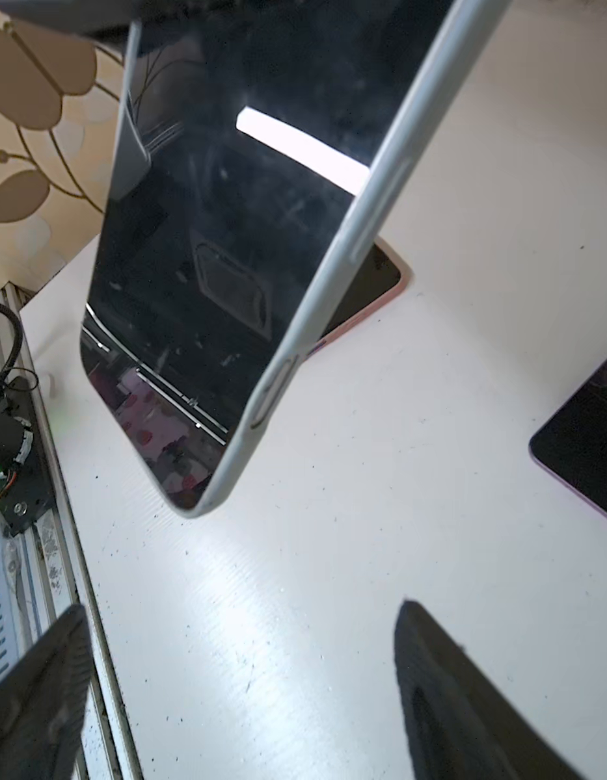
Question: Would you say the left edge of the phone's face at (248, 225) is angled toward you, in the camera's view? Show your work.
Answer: Normal (right, down, forward): [-0.62, 0.18, -0.77]
Result: no

